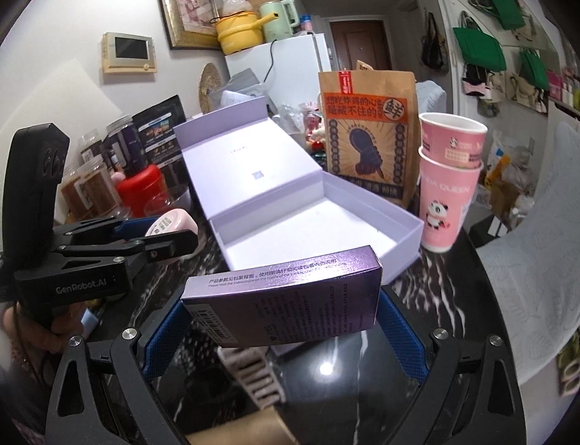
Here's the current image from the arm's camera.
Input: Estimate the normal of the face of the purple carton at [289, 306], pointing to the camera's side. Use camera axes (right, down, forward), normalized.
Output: x=0.05, y=0.53, z=-0.85
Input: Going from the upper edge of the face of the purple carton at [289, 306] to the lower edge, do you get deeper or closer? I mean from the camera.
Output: Deeper
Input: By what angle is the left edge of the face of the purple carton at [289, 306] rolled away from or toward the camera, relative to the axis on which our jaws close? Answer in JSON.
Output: {"direction": "toward", "degrees": 2}
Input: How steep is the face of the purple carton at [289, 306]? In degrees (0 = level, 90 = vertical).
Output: 86°
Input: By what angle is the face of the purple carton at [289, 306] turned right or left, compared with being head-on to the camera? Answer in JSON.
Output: {"direction": "right", "degrees": 4}
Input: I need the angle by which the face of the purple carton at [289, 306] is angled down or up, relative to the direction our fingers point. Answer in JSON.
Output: {"direction": "down", "degrees": 17}
